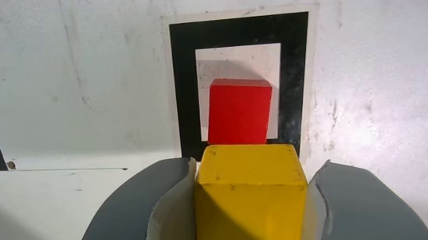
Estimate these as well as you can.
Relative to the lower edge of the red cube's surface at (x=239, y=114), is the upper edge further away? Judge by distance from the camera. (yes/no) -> no
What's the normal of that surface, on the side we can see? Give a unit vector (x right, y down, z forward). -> (-0.09, 0.20, -0.98)
